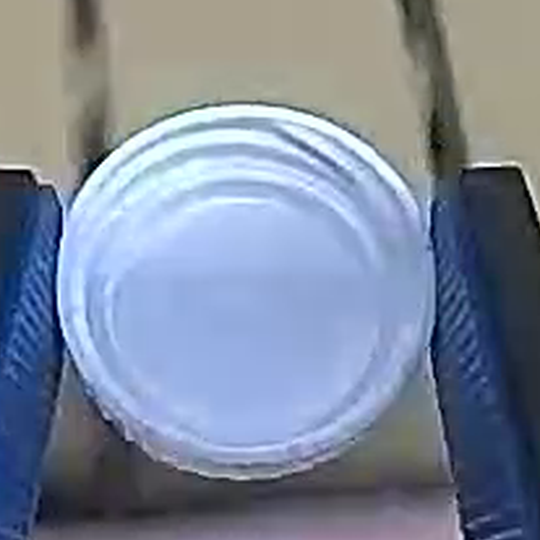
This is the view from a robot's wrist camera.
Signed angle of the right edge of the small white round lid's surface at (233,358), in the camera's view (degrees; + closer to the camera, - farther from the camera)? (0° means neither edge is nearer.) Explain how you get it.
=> Normal (right, down, forward): [0.12, -0.08, -0.99]
Result: -6
